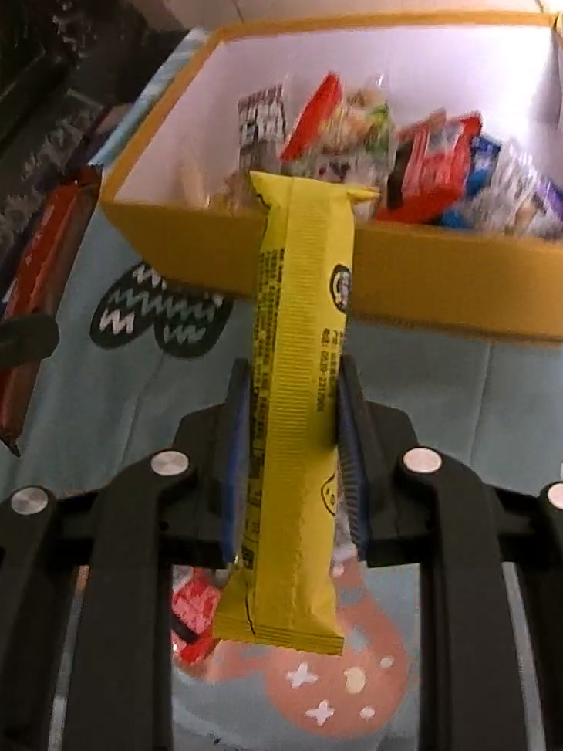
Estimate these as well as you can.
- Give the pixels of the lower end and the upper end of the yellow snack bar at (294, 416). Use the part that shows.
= (279, 653) and (308, 174)
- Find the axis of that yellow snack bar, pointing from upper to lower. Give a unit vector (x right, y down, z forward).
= [-0.06, 1.00, 0.04]
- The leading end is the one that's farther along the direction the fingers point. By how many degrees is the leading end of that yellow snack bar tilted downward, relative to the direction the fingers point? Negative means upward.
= -63
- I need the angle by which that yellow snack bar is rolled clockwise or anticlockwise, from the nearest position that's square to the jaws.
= clockwise by 4 degrees
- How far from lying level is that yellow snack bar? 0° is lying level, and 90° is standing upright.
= 22 degrees
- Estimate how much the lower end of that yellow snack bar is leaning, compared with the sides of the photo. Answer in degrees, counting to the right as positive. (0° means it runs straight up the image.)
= -3
